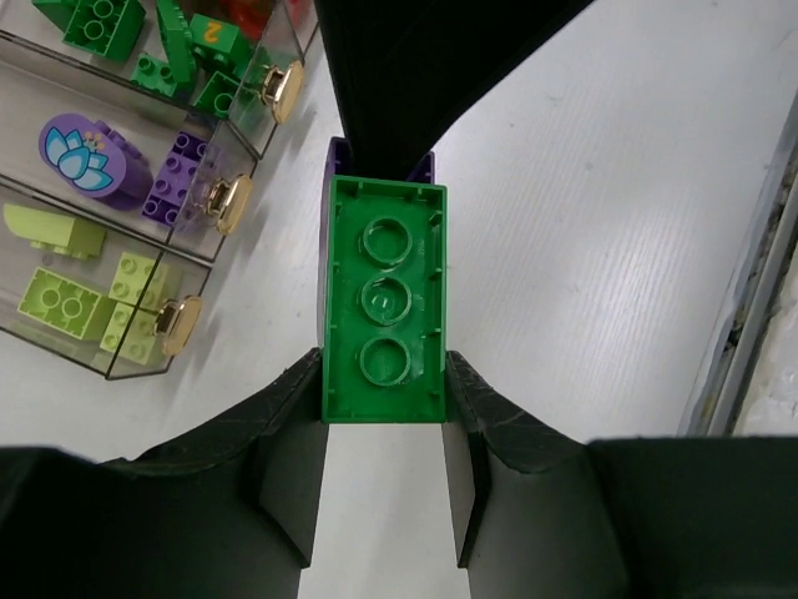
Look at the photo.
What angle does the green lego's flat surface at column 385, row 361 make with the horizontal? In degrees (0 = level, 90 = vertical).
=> 14°.
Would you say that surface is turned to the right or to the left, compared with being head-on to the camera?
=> Right.
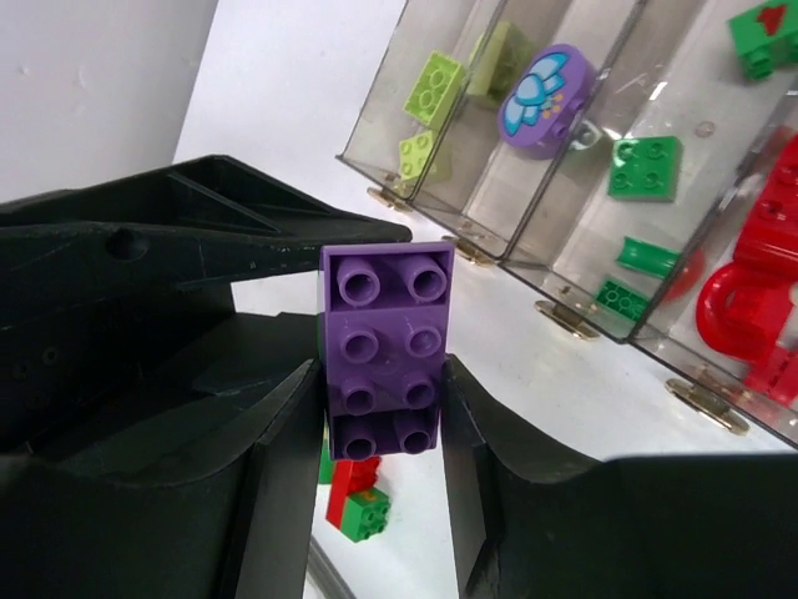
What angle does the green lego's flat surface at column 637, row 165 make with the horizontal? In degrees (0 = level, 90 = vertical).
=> 2°.
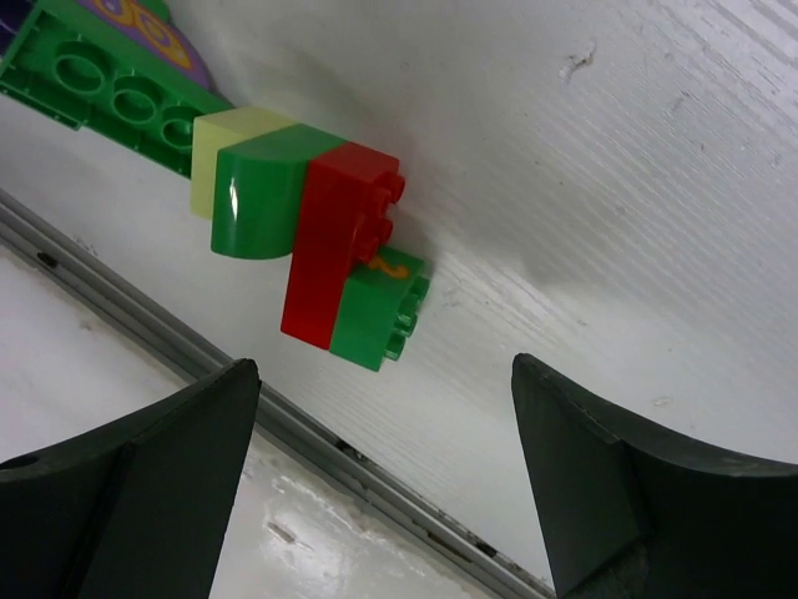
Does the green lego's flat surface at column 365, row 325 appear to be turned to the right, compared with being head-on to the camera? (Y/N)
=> N
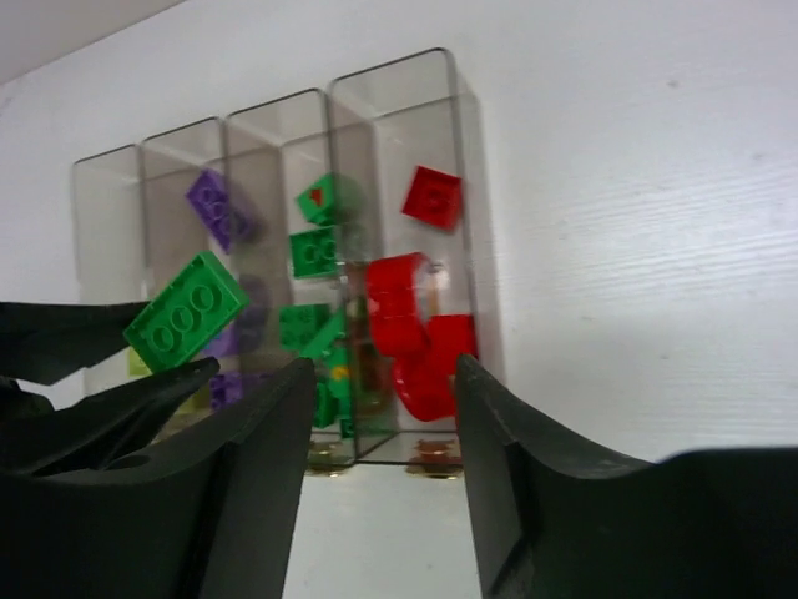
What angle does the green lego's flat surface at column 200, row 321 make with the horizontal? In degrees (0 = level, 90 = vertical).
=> 13°.
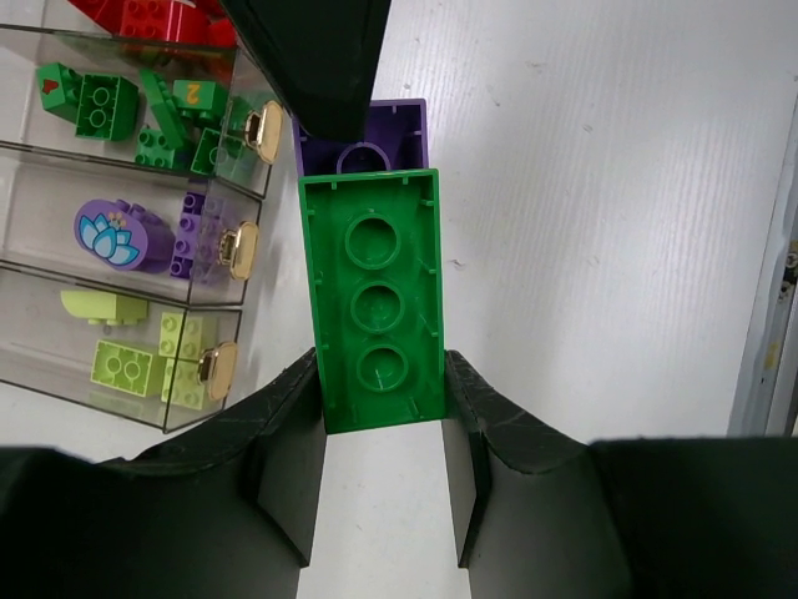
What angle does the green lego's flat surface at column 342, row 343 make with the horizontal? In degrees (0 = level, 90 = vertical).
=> 22°.
